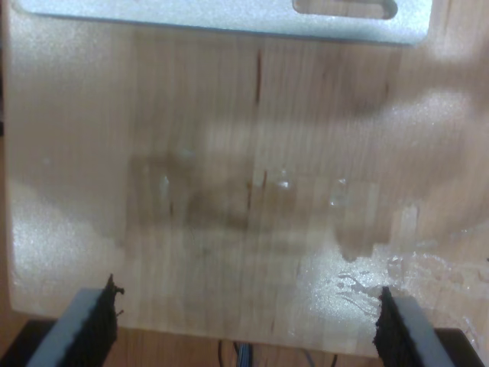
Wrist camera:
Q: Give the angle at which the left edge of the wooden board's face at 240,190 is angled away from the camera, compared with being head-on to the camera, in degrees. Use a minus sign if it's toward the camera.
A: 5
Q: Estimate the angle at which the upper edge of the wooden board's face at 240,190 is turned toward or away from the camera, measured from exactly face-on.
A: 15° toward.
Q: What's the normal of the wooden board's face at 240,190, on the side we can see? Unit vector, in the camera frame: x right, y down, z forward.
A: x=-0.07, y=0.24, z=-0.97
